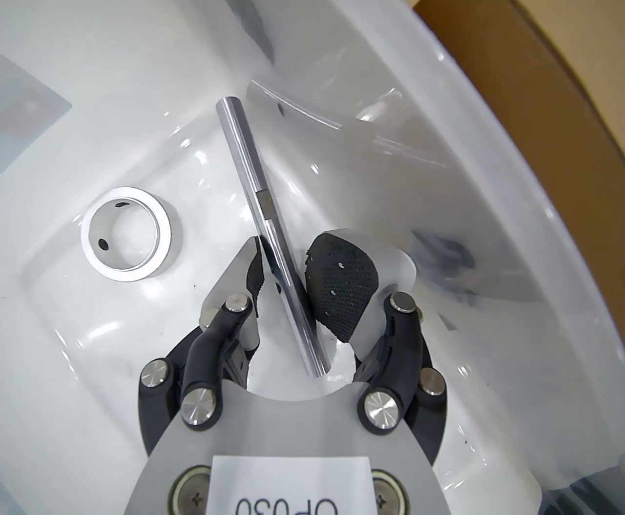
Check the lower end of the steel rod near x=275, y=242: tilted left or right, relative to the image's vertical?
right
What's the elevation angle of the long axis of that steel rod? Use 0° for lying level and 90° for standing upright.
0°
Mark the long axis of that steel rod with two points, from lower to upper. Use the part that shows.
x=321, y=376 and x=224, y=97
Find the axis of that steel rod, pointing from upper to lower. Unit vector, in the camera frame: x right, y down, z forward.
(0.32, 0.94, 0.07)
